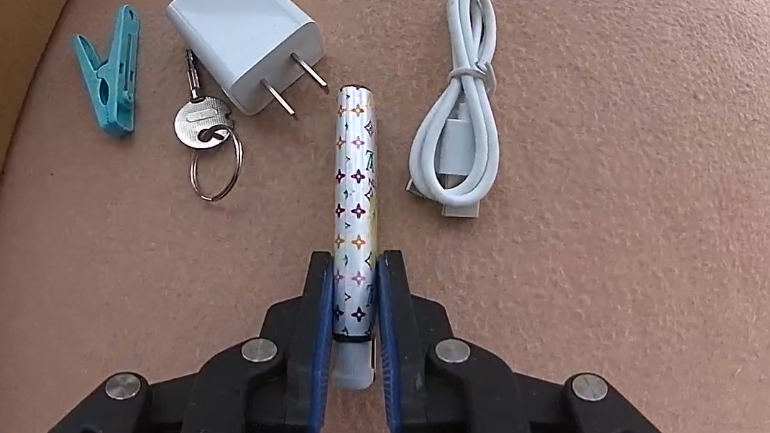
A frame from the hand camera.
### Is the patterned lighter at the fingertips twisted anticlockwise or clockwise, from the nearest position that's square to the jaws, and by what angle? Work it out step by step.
Ends: upper (355, 85); lower (352, 388)
Axis, lower to upper (right, down, forward): [-0.01, -0.97, 0.22]
Fingers: [-0.07, -0.40, 0.92]
Result: clockwise by 1 degree

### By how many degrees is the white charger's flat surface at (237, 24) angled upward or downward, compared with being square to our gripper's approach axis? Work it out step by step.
Normal (right, down, forward): [-0.07, -0.14, -0.99]
Fingers: [-0.07, -0.40, 0.92]
Result: up by 31 degrees

